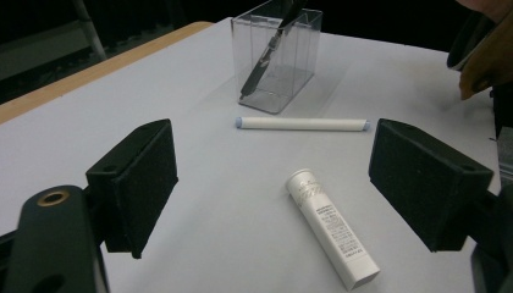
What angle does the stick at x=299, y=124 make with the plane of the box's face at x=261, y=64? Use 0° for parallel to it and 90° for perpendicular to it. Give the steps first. Ends: left x=236, y=122; right x=368, y=126
Axis, right to left (right, down, forward): x=-1.00, y=-0.03, z=0.08
Other normal: x=-0.43, y=0.62, z=-0.66
Result: 21 deg
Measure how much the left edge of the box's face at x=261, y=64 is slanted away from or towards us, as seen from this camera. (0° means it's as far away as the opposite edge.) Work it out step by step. Normal (right, down, forward): x=-0.43, y=0.62, z=-0.66
Result: away by 27 deg
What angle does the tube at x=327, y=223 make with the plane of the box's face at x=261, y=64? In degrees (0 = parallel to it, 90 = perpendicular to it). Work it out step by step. Ends: lower x=366, y=281; upper x=294, y=174
Axis, upper to lower (right, down, forward): x=0.38, y=0.64, z=-0.67
Other normal: x=-0.43, y=0.62, z=-0.66
Result: 42 deg
